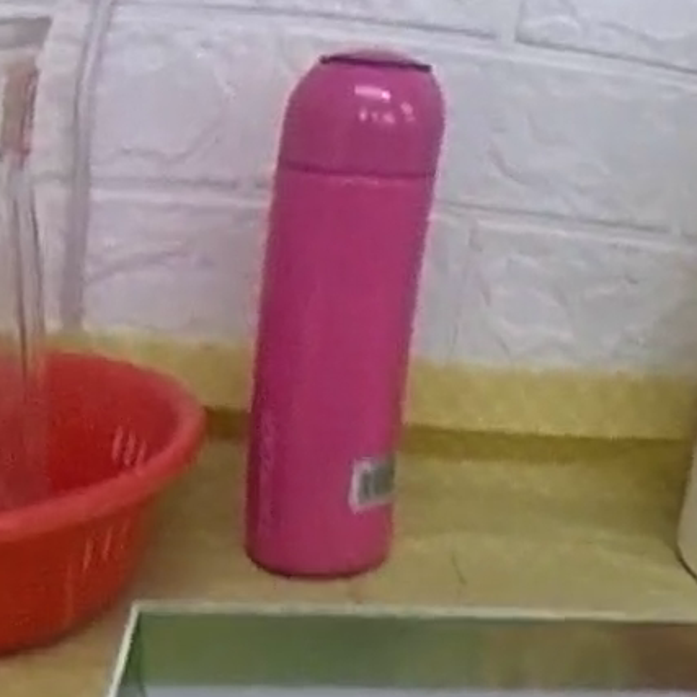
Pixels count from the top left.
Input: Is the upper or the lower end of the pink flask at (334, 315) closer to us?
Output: upper
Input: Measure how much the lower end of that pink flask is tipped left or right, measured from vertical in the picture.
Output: left by 7 deg
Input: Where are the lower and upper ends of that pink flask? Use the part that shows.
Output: (312, 579) and (377, 54)
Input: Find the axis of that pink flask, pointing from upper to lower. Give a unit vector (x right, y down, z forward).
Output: x=-0.09, y=0.97, z=0.22
